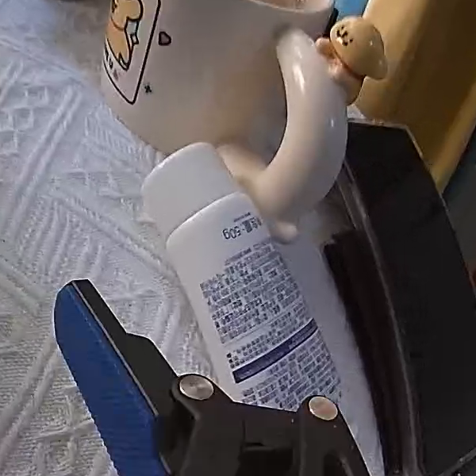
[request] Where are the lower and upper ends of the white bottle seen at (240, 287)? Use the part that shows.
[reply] (286, 429) and (177, 151)
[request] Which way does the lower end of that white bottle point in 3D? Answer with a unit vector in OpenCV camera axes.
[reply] [0.45, 0.87, -0.20]
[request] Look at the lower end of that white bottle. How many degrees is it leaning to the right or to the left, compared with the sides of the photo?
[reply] to the right by 21 degrees
